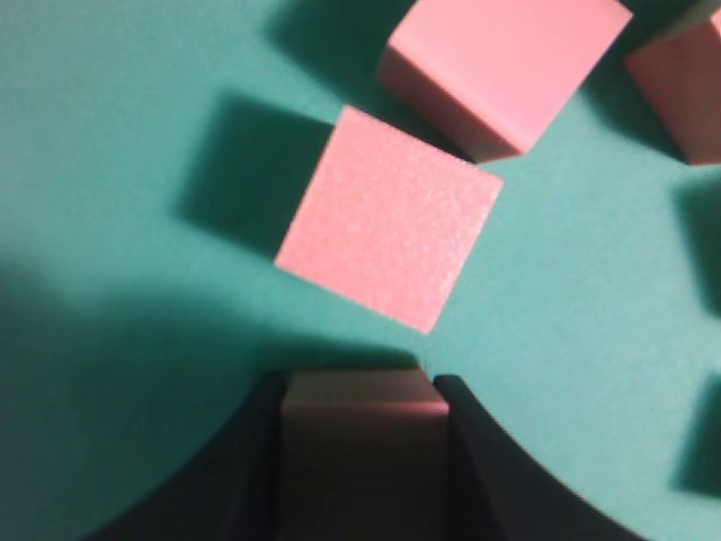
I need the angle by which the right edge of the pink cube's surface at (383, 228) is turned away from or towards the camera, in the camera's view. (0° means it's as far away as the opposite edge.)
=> 5° away.
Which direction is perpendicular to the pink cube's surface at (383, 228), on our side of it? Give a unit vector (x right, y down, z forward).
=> [0.05, 0.12, -0.99]
